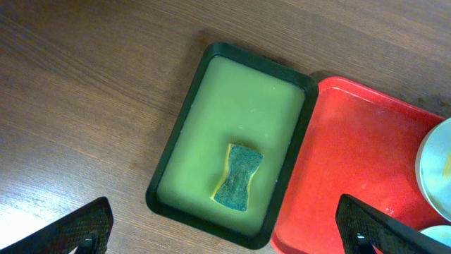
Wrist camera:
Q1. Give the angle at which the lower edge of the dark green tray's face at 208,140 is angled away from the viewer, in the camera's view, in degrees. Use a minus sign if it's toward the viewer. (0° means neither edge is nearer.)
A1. -5

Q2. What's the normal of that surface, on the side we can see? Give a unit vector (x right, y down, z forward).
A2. [0.06, -0.14, -0.99]

